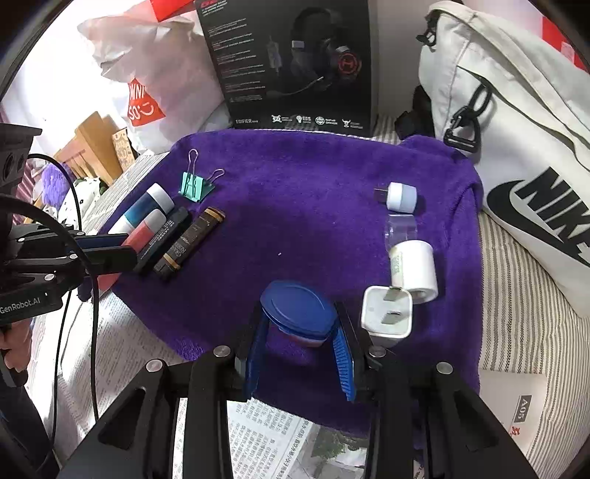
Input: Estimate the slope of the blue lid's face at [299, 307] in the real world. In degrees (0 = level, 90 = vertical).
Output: 6 degrees
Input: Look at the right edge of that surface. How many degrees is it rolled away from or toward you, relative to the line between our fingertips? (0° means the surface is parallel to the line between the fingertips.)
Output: toward by 4 degrees
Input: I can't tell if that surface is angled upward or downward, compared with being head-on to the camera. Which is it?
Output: up
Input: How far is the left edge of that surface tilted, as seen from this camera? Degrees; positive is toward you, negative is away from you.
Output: -4
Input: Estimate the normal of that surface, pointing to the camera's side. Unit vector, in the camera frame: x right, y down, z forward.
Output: x=-0.08, y=-0.62, z=-0.78
